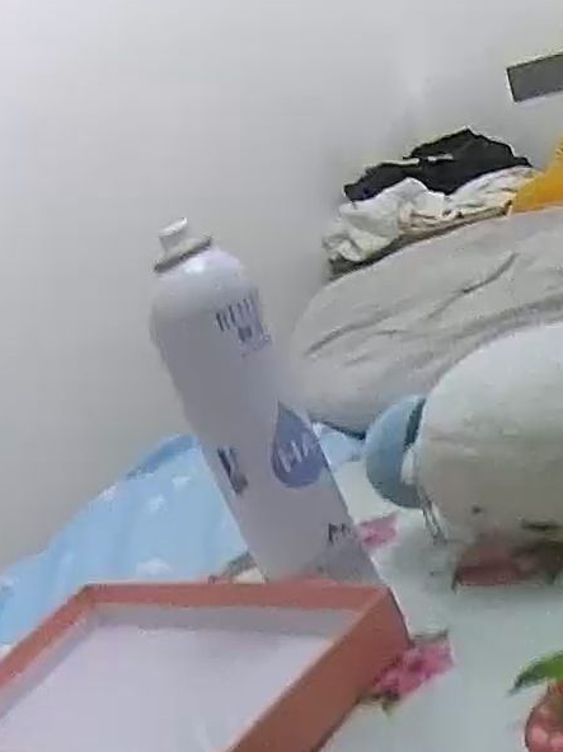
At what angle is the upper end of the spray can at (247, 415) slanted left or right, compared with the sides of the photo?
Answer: 23° left
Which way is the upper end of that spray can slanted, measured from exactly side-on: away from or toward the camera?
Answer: toward the camera
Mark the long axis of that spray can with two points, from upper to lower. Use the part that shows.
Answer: (172, 224) and (333, 604)
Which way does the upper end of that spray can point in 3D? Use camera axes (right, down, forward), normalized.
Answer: (-0.40, -0.90, -0.15)
